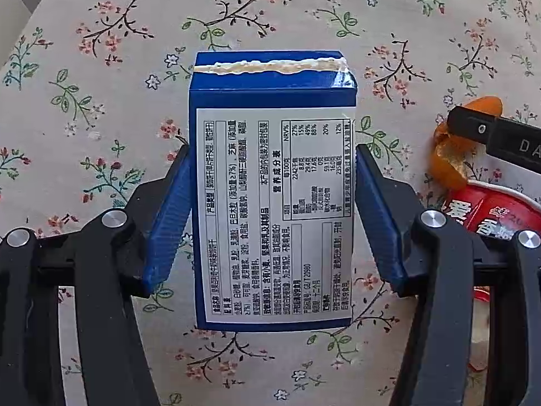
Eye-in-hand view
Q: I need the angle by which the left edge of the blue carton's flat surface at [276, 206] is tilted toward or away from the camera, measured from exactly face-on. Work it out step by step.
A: Normal (right, down, forward): [0.03, 0.17, -0.98]
Result: 3 deg toward
